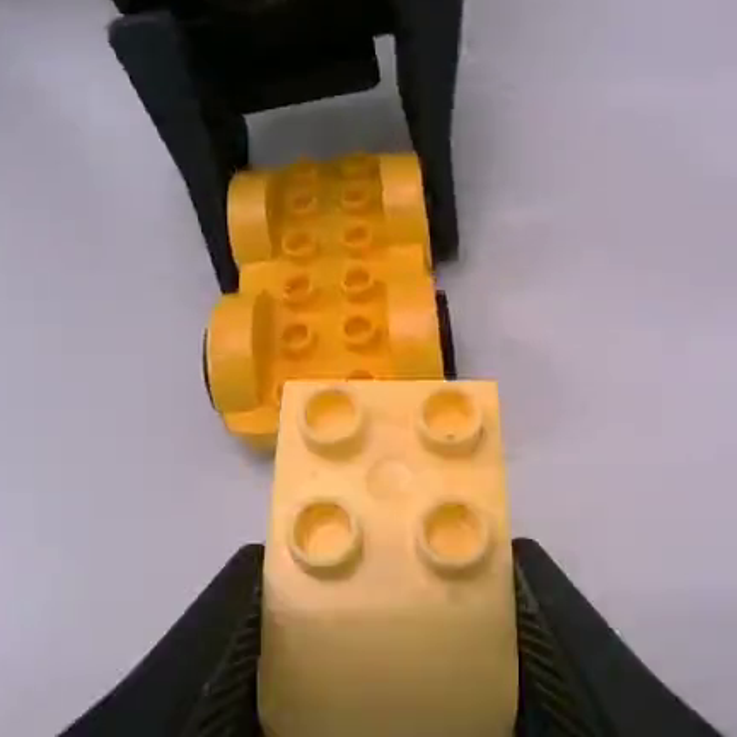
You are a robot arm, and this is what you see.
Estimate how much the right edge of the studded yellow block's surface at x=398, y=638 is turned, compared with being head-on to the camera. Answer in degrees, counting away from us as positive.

-1

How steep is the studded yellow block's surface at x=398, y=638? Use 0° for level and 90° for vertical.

15°

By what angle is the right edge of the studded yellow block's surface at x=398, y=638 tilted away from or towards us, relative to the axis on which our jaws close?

1° towards us

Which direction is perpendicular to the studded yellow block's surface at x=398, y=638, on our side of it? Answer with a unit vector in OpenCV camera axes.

(-0.06, -0.32, -0.94)

